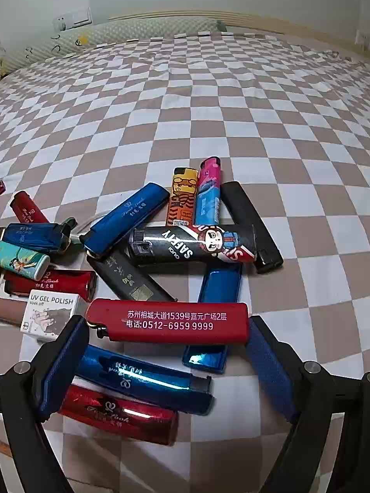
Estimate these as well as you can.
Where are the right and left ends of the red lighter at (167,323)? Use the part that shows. (249,324) and (85,317)
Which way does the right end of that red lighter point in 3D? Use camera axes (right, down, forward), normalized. (1.00, 0.03, 0.04)
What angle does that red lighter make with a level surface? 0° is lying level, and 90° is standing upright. 5°
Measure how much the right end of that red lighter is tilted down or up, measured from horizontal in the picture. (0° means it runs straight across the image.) down by 2°
